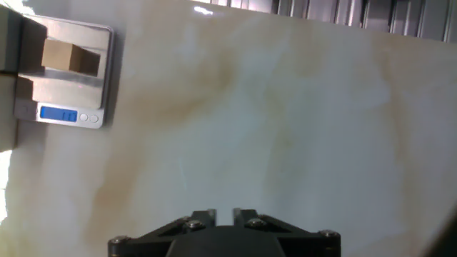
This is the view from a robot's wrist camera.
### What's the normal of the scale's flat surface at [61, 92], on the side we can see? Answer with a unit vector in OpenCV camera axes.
(0.07, 0.07, -1.00)

